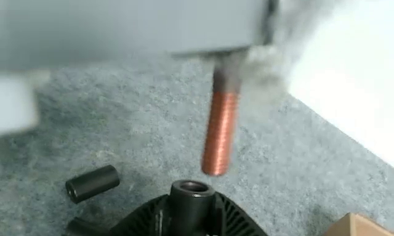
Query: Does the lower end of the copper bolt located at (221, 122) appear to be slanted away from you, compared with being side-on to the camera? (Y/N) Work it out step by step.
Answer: Ends: lower (213, 175); upper (229, 66)
Axis, upper to lower (right, down, forward): x=-0.11, y=0.97, z=0.21
Result: Y
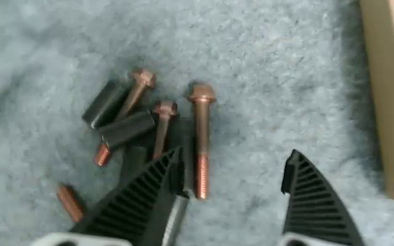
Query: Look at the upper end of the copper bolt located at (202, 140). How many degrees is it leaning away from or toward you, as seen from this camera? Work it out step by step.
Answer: Ends: upper (201, 84); lower (203, 198)
Axis, lower to upper (right, down, forward): x=-0.02, y=-0.99, z=0.13
Result: Away by 4°
